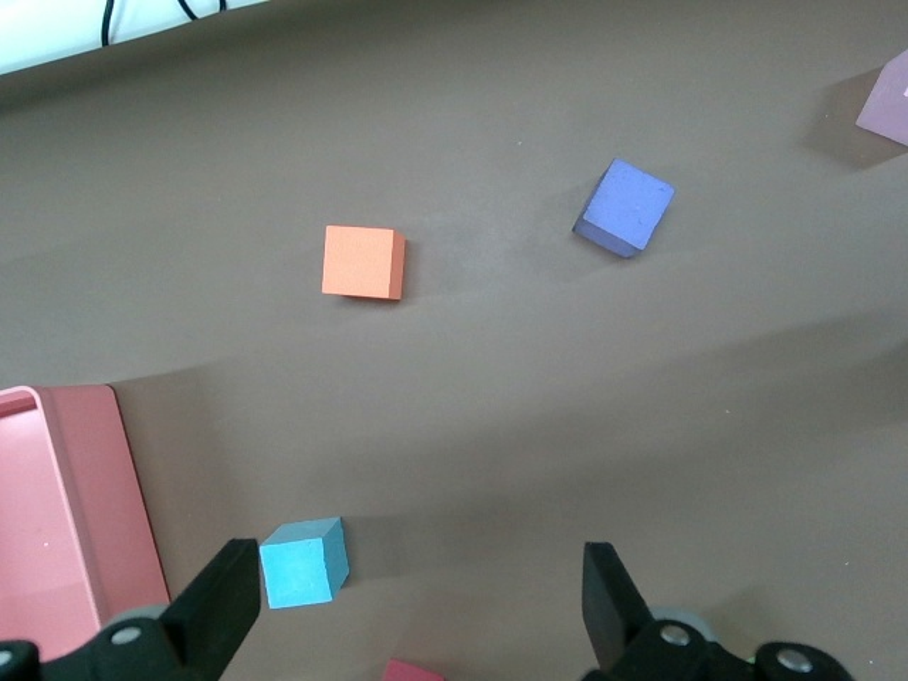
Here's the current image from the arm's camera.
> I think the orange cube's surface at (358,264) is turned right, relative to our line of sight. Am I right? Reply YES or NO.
NO
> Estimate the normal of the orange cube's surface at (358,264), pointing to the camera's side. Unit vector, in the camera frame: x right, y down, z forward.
x=-0.08, y=0.07, z=-0.99
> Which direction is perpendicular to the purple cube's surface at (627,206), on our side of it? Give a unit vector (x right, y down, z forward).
x=-0.08, y=0.04, z=-1.00
